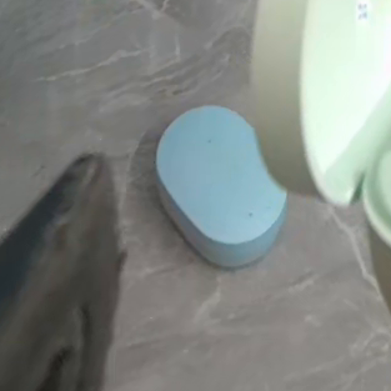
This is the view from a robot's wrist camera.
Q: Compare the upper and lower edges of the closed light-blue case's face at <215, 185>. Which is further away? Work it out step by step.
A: Normal (right, down, forward): x=-0.04, y=-0.46, z=-0.89
Result: The upper edge.
